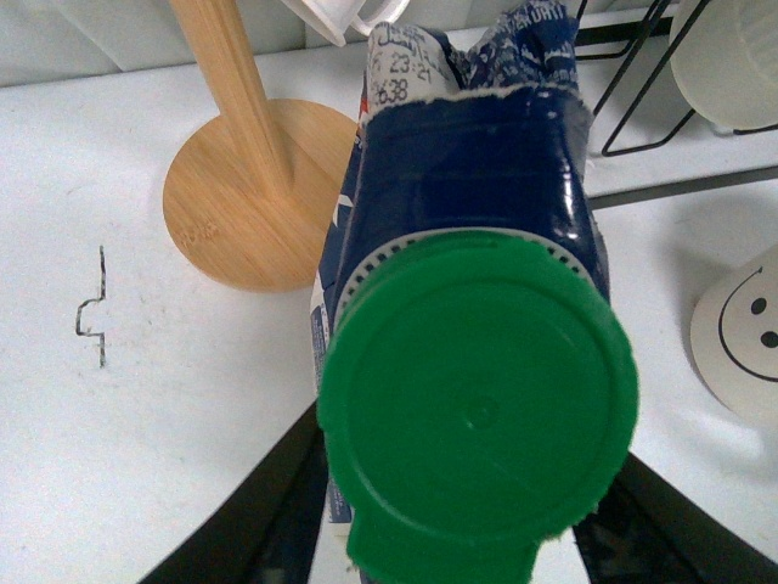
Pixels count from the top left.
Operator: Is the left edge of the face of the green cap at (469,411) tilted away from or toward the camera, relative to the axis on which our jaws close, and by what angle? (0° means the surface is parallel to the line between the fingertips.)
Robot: 2° toward
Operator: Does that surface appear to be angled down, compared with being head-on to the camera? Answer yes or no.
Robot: yes
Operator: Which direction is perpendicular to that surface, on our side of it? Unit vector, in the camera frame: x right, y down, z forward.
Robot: x=0.03, y=0.25, z=-0.97
